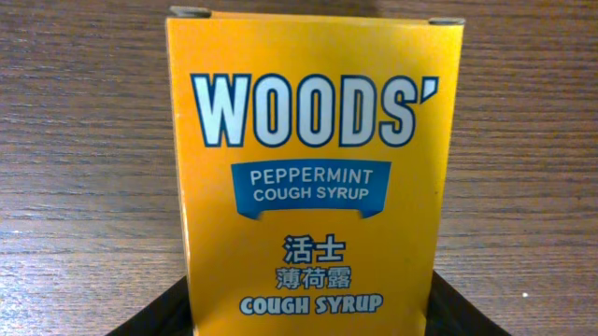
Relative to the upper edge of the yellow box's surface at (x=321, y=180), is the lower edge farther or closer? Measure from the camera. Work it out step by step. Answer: Normal (right, down, forward): x=0.06, y=0.22, z=-0.97
Result: farther
